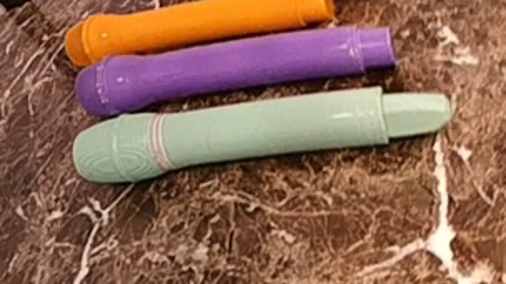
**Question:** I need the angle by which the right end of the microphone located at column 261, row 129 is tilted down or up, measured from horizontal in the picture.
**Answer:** Up by 8°.

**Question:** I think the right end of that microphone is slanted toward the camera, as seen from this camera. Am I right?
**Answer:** Yep.

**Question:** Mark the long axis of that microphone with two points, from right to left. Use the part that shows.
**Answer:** column 451, row 111 and column 74, row 161

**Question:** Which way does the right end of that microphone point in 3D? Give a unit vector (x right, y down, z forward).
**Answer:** (0.94, -0.14, -0.30)

